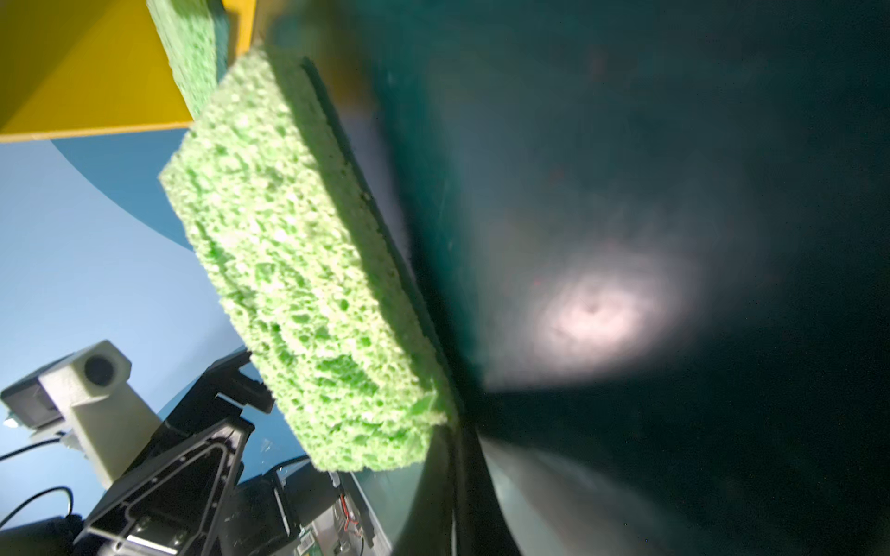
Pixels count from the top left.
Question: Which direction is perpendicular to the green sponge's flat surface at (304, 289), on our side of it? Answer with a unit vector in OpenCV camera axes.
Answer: (-0.34, 0.35, -0.88)

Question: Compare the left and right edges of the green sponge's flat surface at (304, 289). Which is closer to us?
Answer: Right.

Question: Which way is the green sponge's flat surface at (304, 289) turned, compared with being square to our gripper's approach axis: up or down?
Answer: Up.

